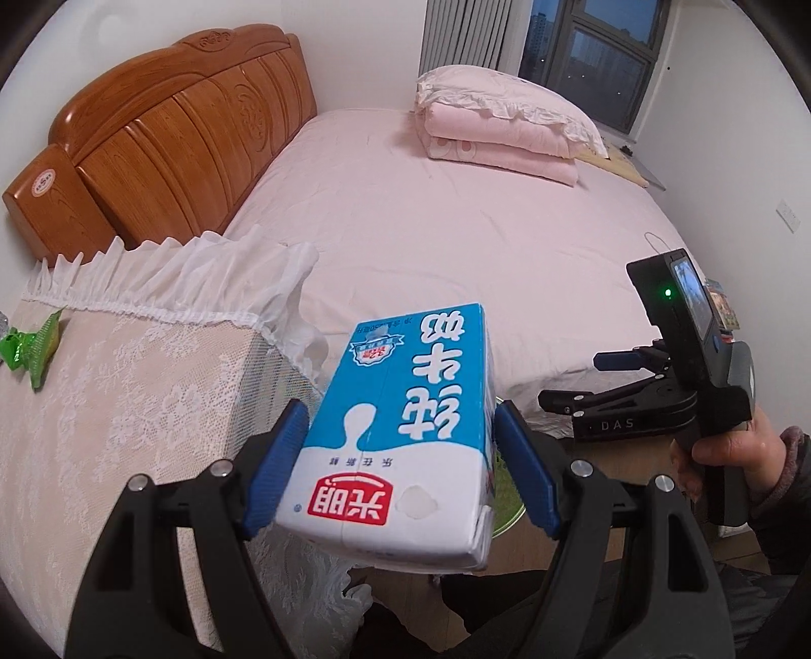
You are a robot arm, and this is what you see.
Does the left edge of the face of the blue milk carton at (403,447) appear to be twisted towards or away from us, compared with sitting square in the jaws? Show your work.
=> Normal (right, down, forward): x=-0.30, y=-0.74, z=-0.60
Line between the fingertips: x=1.00, y=0.01, z=0.03
Result: away
